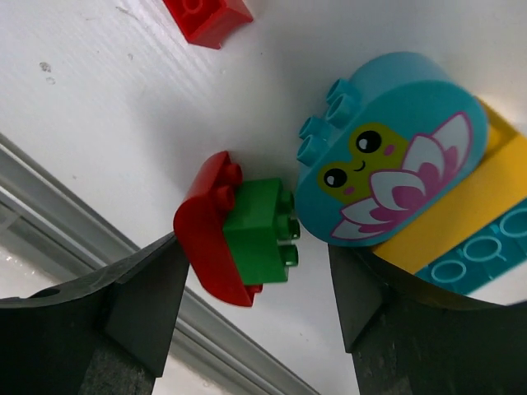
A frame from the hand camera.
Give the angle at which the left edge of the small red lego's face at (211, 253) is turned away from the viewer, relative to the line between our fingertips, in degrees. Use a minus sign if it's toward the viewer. 5
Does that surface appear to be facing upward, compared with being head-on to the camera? no
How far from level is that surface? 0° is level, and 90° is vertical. 2°
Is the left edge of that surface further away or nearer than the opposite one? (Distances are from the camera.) further away
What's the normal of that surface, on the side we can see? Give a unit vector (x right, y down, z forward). (-0.11, 0.59, -0.80)
